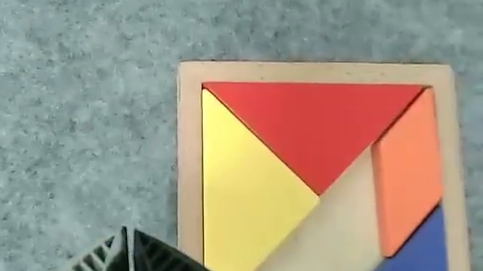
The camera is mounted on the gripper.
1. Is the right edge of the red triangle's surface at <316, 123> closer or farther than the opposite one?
Farther.
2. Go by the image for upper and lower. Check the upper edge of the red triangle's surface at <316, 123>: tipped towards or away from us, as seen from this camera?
Away.
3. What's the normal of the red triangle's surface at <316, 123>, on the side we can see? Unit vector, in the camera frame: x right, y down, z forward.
x=0.19, y=-0.25, z=-0.95
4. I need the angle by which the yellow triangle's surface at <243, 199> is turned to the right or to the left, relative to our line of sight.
Right by 10 degrees.
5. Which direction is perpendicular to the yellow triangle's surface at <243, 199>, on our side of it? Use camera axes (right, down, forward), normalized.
x=0.17, y=-0.25, z=-0.95
